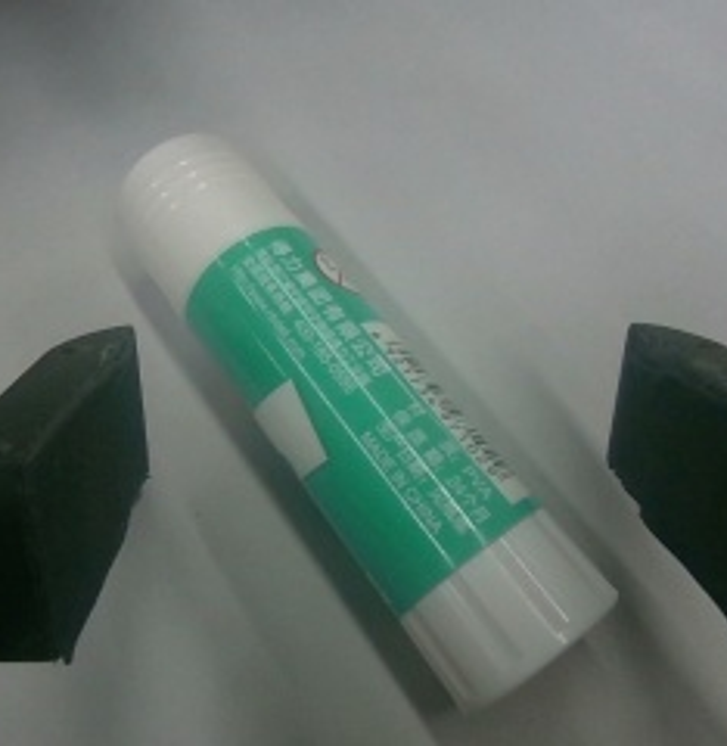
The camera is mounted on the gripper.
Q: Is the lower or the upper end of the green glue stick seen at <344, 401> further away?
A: the upper end
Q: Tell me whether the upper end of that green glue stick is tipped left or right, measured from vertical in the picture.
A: left
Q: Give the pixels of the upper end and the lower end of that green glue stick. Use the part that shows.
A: <157, 147> and <540, 666>
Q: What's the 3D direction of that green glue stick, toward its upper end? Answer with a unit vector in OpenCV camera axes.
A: [-0.57, -0.75, 0.34]
